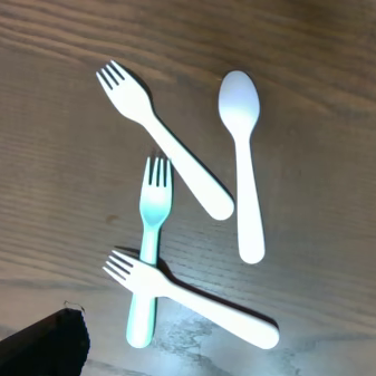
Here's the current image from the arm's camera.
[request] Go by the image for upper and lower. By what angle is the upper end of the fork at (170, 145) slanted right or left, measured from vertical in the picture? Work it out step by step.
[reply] Ends: upper (104, 65); lower (229, 216)
Result: 40 degrees left
